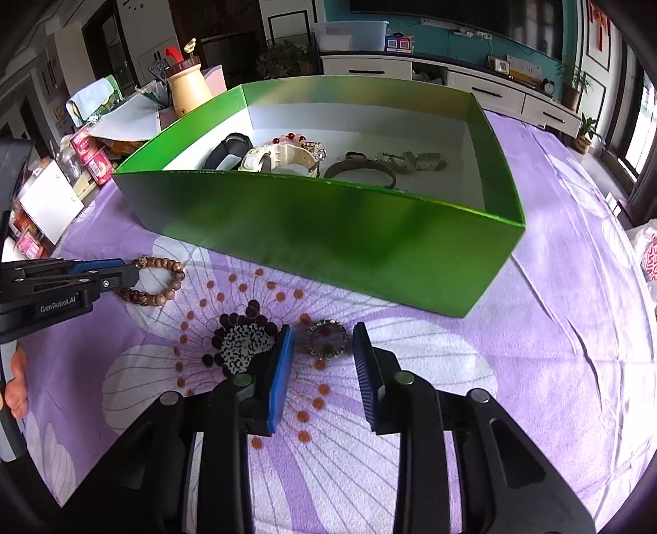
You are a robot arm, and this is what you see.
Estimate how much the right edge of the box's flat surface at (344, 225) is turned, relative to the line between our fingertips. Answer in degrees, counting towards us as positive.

21

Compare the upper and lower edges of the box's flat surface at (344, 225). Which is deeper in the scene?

The lower edge

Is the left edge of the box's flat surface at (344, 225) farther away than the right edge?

Yep

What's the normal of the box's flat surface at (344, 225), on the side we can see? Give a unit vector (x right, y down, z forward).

(-0.35, 0.78, -0.52)

